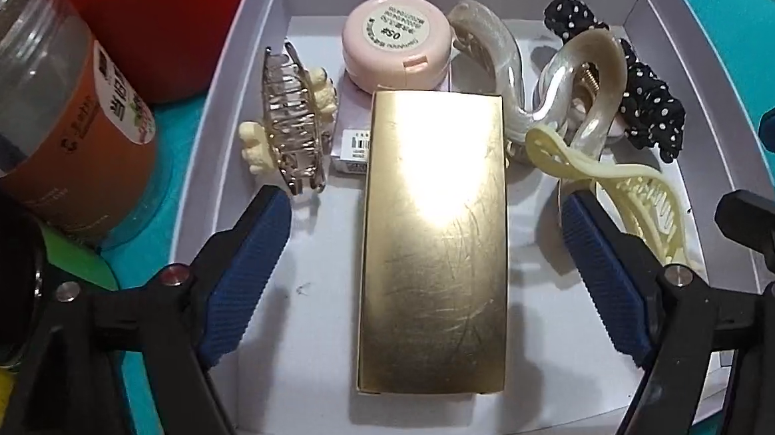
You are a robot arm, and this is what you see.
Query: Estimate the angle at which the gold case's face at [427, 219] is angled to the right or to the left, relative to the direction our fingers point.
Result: 6° to the right
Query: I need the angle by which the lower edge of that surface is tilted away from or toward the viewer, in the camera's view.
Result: 5° toward the viewer
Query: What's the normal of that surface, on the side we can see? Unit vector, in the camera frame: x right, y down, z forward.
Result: (0.01, -0.09, -1.00)
